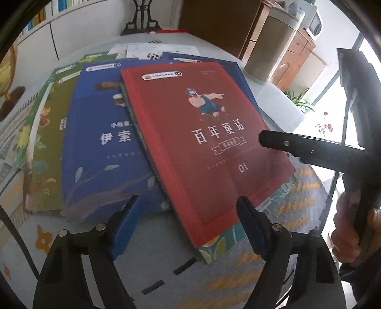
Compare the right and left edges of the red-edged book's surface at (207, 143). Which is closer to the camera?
Left.
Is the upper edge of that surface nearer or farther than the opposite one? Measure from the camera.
Farther.
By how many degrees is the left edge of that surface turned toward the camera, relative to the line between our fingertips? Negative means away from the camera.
14
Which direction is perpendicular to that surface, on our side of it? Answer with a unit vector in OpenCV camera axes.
(0.26, -0.38, -0.89)
